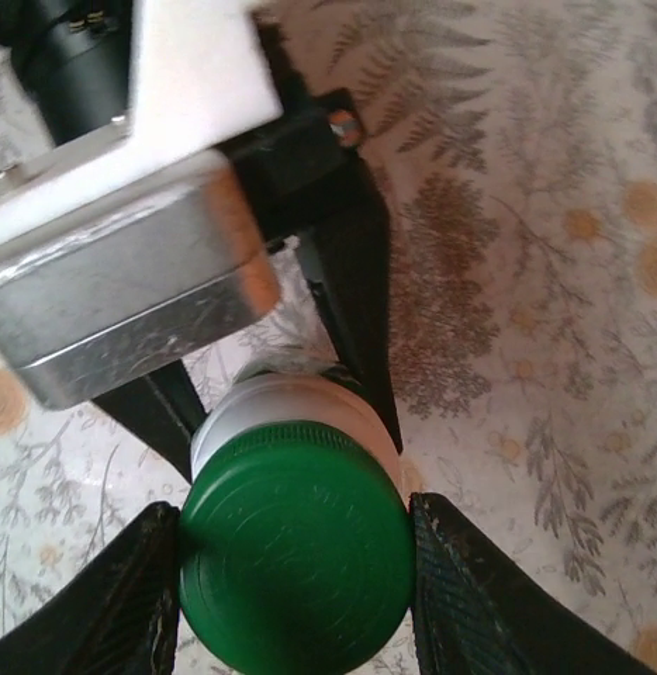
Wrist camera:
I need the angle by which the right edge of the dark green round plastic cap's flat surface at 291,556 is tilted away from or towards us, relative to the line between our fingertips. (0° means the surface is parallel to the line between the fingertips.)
towards us by 1 degree

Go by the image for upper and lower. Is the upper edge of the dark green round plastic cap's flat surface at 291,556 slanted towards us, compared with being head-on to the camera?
yep

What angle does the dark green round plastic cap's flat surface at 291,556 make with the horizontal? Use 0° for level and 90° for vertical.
9 degrees

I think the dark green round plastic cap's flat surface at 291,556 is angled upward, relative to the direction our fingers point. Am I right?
yep

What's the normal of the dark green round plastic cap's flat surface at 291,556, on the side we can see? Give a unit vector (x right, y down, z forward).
(0.05, 0.08, -1.00)

